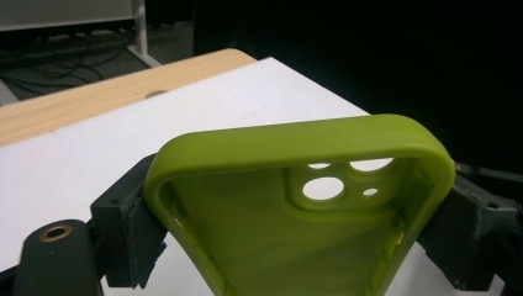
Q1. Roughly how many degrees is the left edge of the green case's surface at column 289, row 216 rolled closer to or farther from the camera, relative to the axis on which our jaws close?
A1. 0°.

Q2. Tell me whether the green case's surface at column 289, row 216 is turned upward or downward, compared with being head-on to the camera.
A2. Downward.

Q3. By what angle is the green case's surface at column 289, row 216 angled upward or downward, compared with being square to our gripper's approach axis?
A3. Downward by 20°.

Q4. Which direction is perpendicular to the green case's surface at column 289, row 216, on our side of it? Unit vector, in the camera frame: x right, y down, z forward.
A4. [0.00, 0.62, -0.78]

